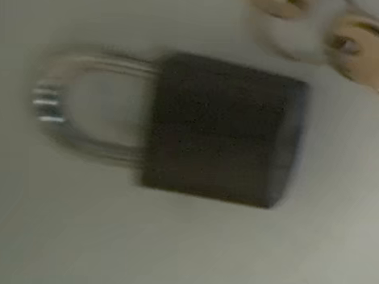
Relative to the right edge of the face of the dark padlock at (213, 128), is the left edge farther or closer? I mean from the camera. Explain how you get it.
Normal (right, down, forward): x=-0.48, y=0.31, z=-0.82
Result: farther
